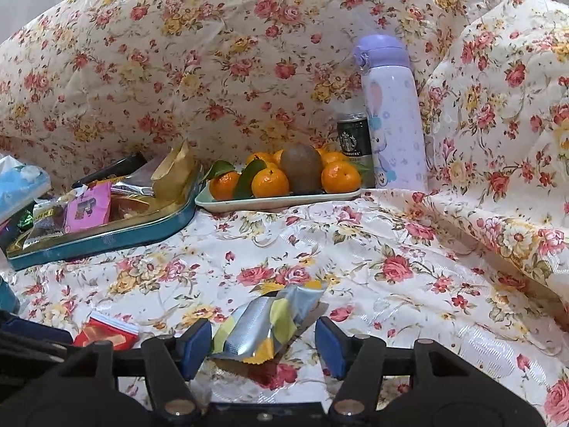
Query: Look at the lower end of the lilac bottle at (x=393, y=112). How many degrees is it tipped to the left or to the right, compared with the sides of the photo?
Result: right by 11°
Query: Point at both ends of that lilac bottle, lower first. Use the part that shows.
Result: (x=404, y=192) and (x=374, y=34)
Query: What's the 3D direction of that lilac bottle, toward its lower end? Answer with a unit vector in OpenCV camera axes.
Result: [0.18, 0.96, 0.20]
